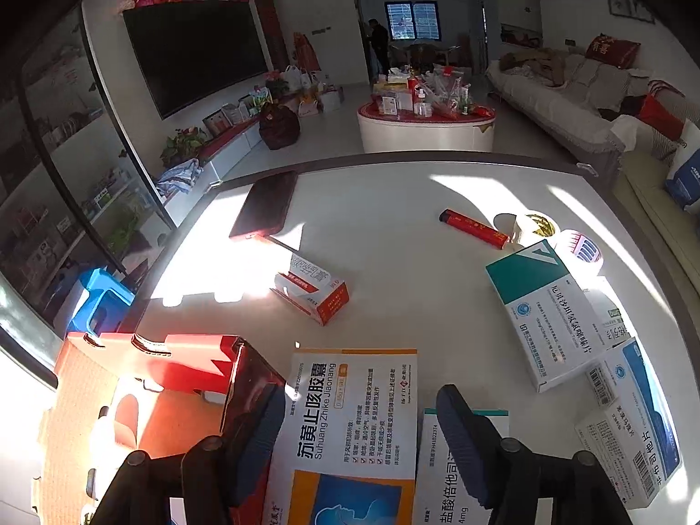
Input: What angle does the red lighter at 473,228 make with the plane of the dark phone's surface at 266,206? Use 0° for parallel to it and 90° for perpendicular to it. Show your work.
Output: Ends: left 440,214; right 507,243
Axis, right to left (right, down, forward): x=-0.72, y=-0.38, z=0.57
Other normal: x=-0.15, y=-0.70, z=-0.69
Result: 1 degree
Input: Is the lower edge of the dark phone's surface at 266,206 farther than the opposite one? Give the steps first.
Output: Normal (right, down, forward): x=-0.15, y=-0.70, z=-0.69
Result: no
